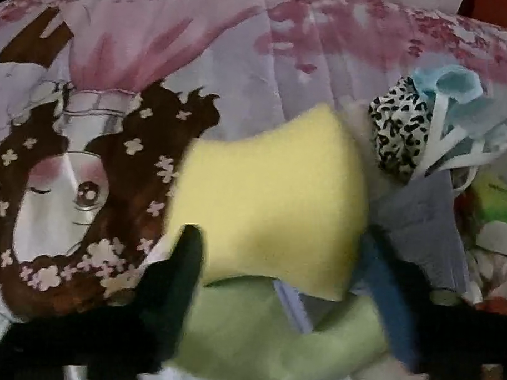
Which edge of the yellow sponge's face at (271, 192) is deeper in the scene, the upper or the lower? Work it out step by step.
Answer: Normal (right, down, forward): (-0.59, -0.30, -0.75)
Result: the upper edge
